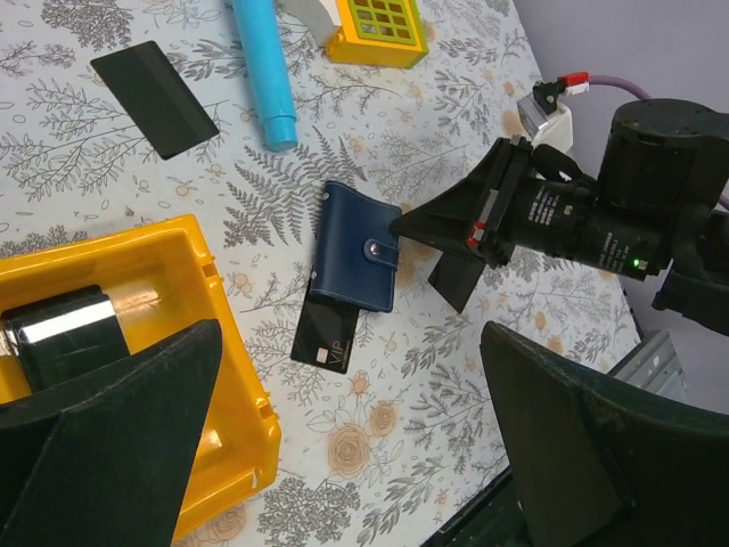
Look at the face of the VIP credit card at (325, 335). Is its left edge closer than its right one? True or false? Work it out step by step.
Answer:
Normal (right, down, forward): (0.54, -0.19, -0.82)
Result: true
